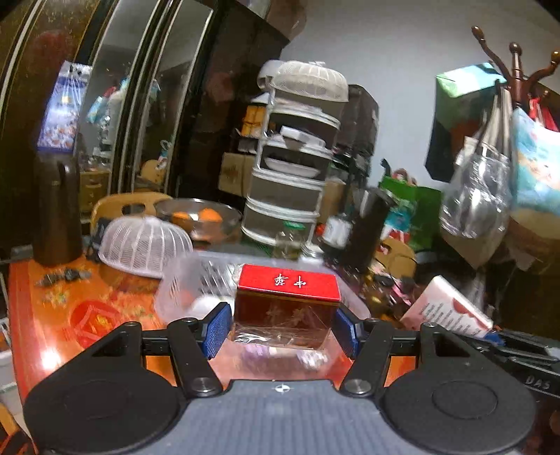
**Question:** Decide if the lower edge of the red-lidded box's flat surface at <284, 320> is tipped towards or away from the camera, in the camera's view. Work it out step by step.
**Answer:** Normal (right, down, forward): x=-0.03, y=0.40, z=-0.91
Result: away

